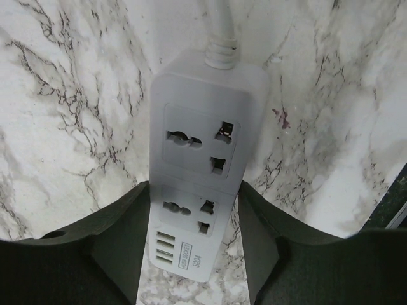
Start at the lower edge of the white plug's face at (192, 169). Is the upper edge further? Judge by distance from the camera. No.
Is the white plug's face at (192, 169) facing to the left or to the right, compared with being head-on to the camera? Left.
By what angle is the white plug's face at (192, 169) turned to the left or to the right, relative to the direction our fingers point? 16° left.
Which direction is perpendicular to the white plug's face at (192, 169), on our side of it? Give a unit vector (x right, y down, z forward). (-0.27, 0.53, -0.81)
